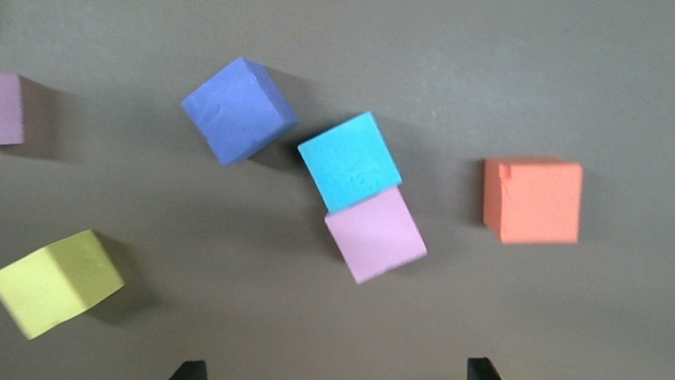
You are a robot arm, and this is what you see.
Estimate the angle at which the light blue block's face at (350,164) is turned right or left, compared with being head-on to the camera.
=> 4° left.
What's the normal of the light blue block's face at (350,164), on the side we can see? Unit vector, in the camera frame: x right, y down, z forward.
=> x=-0.10, y=0.16, z=-0.98
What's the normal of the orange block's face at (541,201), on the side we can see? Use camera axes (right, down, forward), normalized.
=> x=-0.14, y=0.14, z=-0.98
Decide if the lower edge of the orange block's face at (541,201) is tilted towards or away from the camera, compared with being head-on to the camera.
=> Away from the camera.
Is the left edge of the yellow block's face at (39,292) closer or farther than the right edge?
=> Farther.
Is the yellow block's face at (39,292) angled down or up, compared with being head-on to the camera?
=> Down.
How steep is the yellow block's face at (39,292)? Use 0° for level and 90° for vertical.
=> 1°.
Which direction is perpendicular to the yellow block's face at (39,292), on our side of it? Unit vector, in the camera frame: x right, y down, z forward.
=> x=-0.10, y=0.16, z=-0.98
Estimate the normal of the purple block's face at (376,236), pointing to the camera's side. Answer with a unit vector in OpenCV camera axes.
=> x=-0.16, y=0.16, z=-0.97
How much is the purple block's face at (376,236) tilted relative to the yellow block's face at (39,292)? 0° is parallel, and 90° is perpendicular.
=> 3°.
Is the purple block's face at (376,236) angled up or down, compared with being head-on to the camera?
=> Down.
